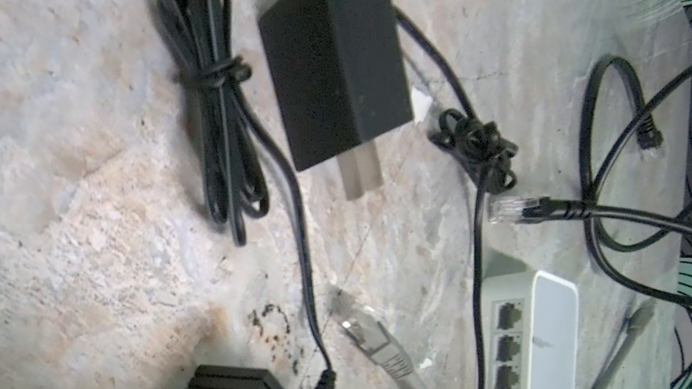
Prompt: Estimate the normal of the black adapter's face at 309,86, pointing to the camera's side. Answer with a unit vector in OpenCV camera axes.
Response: [-0.46, 0.22, -0.86]

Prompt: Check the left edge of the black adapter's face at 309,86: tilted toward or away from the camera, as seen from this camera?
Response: Away

